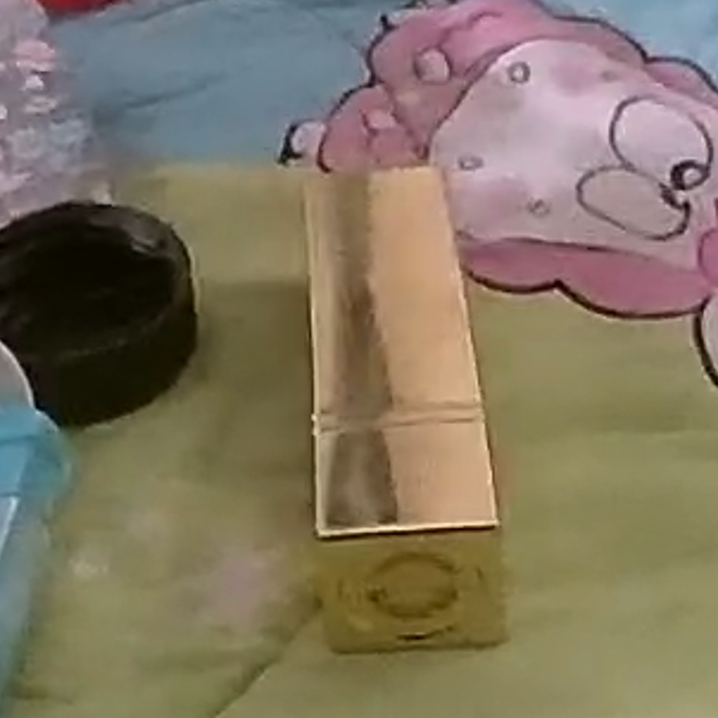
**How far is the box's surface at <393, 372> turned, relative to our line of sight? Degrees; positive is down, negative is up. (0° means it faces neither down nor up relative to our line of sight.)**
-47

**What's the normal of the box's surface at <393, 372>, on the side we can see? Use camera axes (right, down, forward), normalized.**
(-0.11, -0.74, -0.67)

